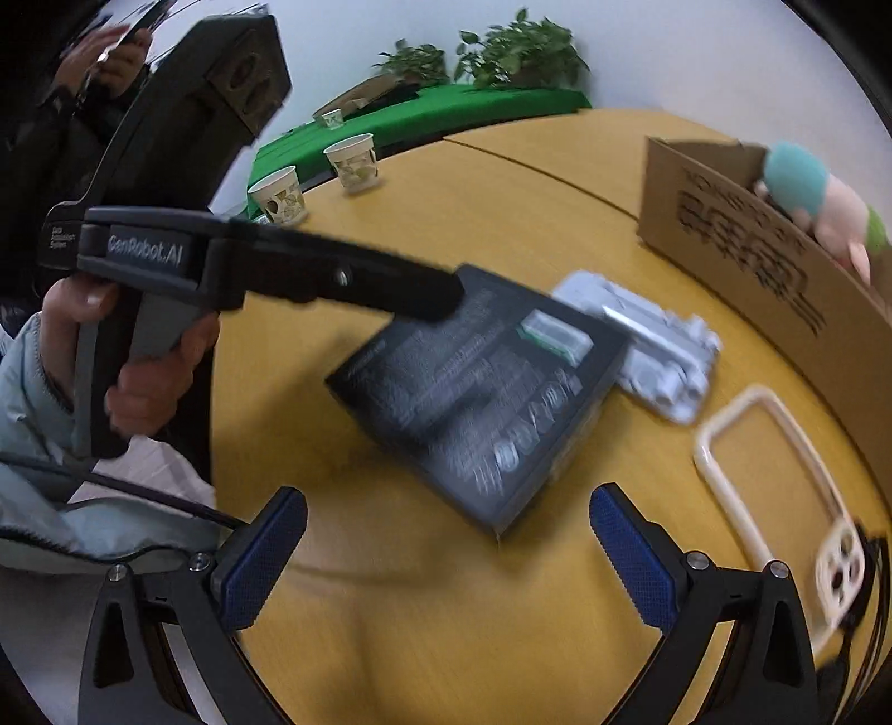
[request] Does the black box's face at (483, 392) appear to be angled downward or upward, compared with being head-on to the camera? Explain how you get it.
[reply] Normal (right, down, forward): [-0.18, -0.60, -0.78]
Result: Up.
